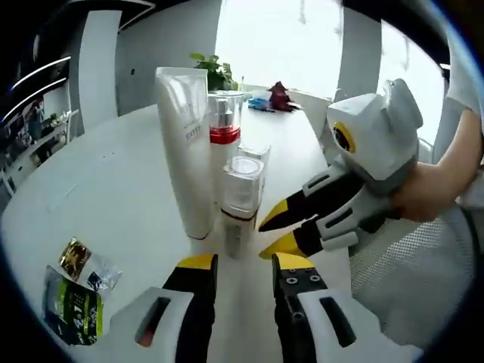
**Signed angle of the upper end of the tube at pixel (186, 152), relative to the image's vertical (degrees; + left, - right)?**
8

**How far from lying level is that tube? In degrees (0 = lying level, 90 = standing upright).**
87 degrees

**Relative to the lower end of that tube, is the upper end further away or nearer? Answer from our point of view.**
Nearer

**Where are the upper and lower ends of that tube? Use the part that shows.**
(180, 64) and (204, 239)

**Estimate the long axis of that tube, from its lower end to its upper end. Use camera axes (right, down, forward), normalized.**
x=0.03, y=-0.80, z=-0.59

